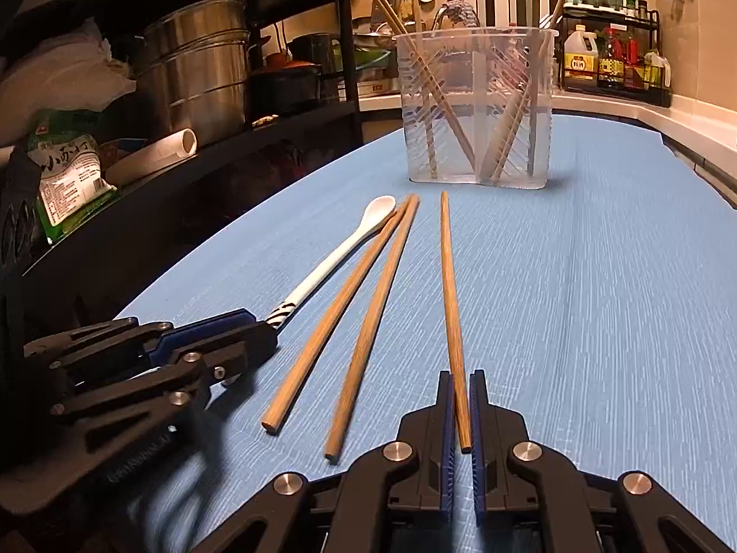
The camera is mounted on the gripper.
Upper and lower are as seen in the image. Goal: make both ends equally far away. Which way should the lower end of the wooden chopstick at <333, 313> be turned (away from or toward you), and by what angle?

turn it away from me by 51°

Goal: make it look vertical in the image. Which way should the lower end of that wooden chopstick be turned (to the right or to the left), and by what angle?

turn it right by 31°

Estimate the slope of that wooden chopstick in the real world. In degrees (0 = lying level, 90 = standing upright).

0°

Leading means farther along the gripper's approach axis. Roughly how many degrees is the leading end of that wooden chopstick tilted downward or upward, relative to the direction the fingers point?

up by 22°

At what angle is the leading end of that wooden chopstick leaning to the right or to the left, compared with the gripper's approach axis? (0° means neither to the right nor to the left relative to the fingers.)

right by 8°

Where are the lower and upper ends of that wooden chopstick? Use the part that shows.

<267, 432> and <409, 199>

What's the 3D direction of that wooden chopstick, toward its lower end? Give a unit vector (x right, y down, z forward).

x=-0.33, y=0.54, z=-0.77

